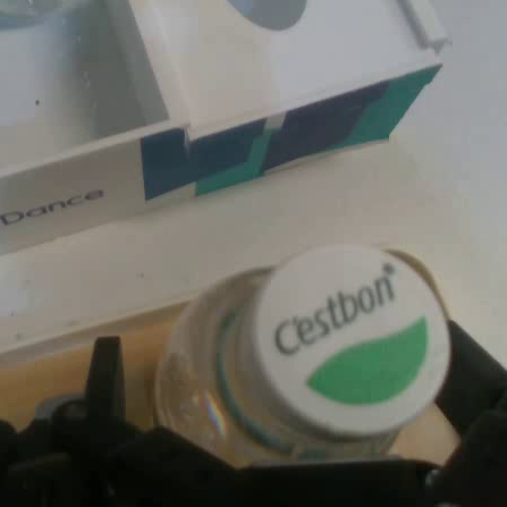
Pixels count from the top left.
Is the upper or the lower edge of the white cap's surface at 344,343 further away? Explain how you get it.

Normal (right, down, forward): x=0.13, y=-0.31, z=-0.94
Result: Upper.

